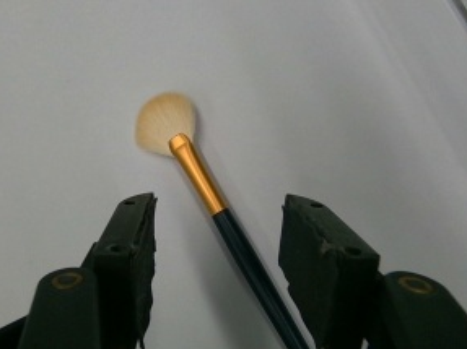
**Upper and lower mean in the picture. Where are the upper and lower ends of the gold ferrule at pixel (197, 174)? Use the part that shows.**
(175, 136) and (219, 211)

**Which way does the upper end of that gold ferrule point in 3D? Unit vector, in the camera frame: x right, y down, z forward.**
[-0.51, -0.84, 0.18]

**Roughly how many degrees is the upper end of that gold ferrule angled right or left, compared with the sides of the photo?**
left by 31°

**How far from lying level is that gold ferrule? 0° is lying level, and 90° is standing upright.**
2°

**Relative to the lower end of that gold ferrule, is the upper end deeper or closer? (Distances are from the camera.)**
deeper

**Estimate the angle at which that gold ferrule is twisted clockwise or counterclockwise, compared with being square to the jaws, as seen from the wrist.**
counterclockwise by 33°

